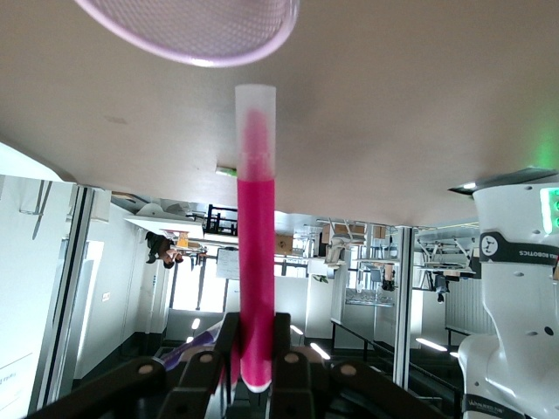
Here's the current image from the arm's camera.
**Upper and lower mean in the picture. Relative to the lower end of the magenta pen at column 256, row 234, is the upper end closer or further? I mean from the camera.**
Closer.

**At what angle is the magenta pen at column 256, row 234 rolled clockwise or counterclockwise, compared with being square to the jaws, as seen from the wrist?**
2° clockwise.

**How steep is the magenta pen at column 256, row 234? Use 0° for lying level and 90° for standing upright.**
68°.

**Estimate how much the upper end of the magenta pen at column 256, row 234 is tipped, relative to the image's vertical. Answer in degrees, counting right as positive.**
0

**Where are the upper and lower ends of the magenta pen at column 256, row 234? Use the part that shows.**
column 256, row 85 and column 256, row 392

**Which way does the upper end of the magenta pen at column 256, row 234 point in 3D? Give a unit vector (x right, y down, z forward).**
[0.02, -0.98, -0.21]

